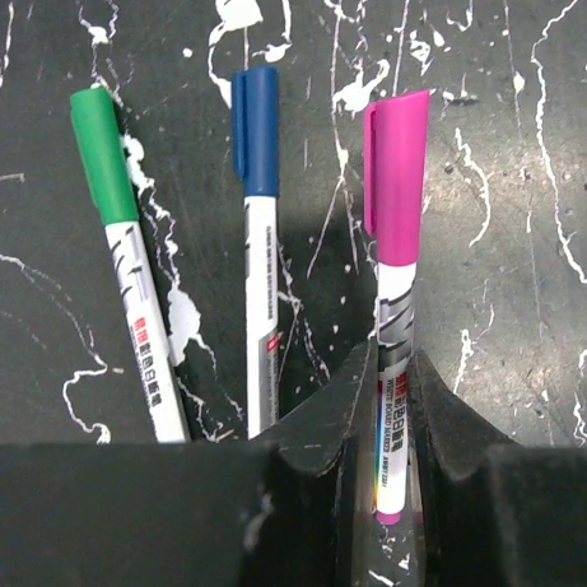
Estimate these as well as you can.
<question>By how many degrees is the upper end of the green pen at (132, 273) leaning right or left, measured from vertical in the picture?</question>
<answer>14° left</answer>
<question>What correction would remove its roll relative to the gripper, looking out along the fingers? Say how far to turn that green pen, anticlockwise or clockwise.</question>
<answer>turn it 14° clockwise</answer>
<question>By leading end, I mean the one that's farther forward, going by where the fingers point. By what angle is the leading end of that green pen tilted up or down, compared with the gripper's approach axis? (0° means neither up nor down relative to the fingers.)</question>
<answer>48° up</answer>
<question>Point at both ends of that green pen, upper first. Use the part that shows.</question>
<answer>(88, 87) and (174, 444)</answer>
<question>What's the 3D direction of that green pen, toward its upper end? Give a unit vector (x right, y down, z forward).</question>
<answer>[-0.20, -0.98, -0.09]</answer>
